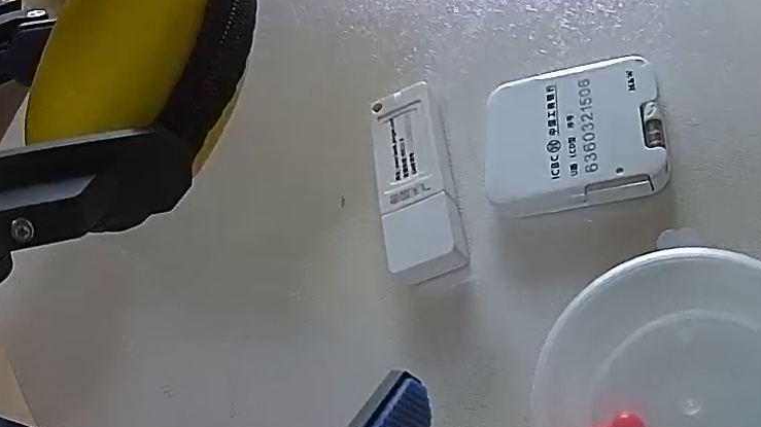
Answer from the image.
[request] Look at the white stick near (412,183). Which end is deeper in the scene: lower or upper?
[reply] upper
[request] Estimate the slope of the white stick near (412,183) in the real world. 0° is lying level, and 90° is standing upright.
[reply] 0°
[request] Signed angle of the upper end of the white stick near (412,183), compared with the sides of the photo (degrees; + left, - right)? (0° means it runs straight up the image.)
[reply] 8
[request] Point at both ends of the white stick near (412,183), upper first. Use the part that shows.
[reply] (400,85) and (429,281)
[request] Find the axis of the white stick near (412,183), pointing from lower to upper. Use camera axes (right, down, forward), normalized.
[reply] [-0.11, -0.84, 0.53]
